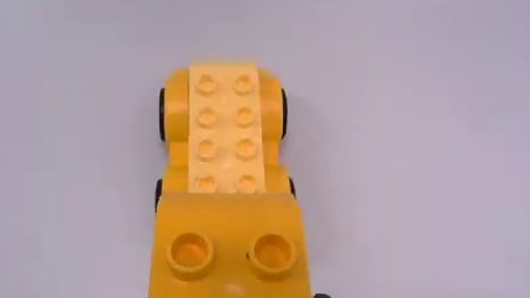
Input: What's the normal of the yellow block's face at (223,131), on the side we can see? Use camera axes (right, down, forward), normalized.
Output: x=0.11, y=-0.42, z=-0.90
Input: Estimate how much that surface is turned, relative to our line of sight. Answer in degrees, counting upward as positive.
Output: 27
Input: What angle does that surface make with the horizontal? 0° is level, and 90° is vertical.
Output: 1°
